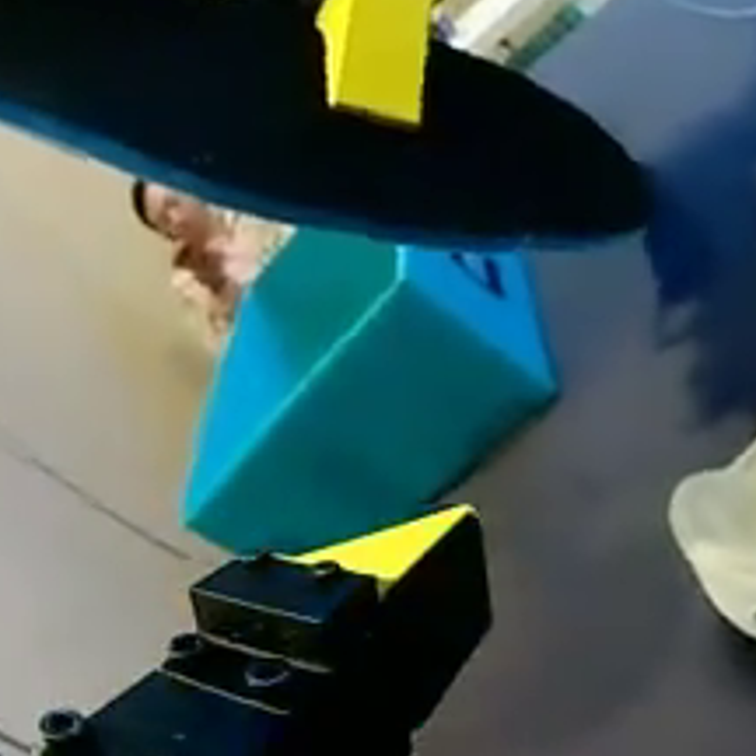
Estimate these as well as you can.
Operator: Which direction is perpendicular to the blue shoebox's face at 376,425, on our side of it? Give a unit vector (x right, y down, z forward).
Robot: [-0.01, 0.61, -0.79]
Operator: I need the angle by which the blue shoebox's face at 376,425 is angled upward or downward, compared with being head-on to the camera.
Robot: 41° downward
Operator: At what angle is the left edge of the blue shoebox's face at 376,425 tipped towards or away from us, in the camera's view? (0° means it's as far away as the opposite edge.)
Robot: 0°
